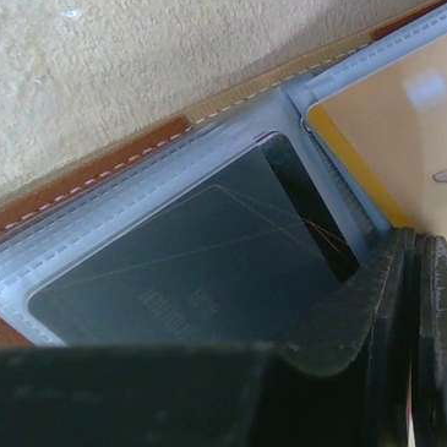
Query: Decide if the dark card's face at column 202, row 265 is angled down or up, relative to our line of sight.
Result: down
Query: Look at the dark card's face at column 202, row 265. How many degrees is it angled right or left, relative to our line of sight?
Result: 14 degrees right
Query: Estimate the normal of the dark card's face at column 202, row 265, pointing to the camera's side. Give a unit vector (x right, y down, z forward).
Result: (0.23, 0.42, -0.88)
